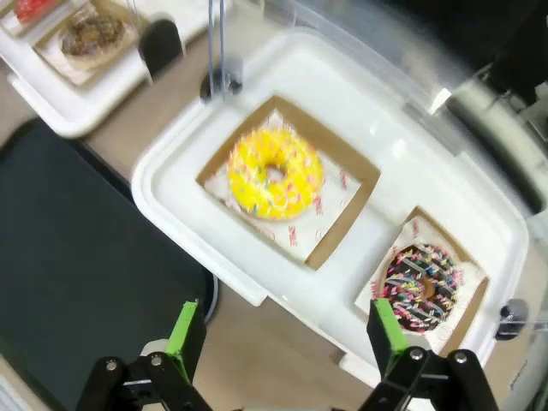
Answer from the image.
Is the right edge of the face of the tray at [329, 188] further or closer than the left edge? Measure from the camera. further
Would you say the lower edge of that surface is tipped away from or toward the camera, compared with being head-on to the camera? toward
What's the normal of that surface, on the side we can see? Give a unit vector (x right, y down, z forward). x=0.15, y=-0.26, z=-0.95
